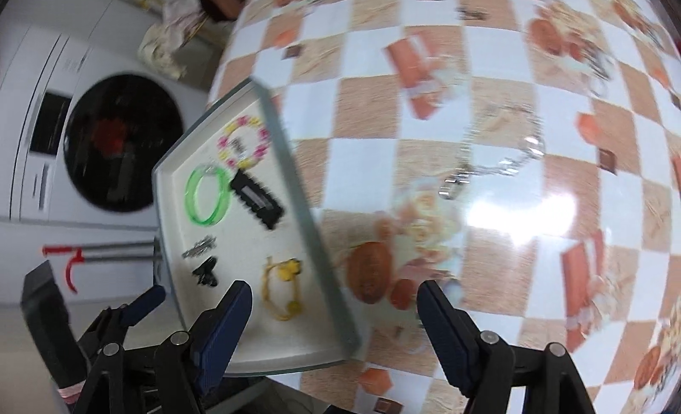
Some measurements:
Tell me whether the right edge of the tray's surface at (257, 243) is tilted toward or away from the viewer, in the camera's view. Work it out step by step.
Normal (right, down, forward): [-0.38, -0.08, -0.92]
Result: Toward the viewer.
